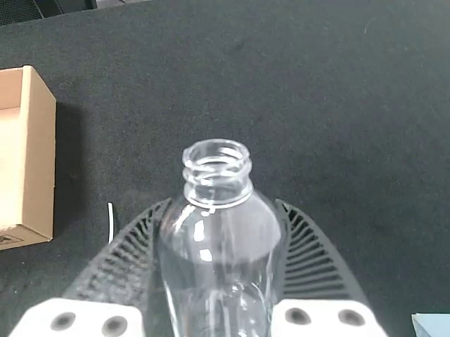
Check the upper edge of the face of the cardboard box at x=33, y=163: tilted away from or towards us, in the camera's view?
Away

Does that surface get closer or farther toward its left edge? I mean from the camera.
Closer

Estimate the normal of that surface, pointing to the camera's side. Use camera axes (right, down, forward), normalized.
(0.98, -0.19, 0.07)

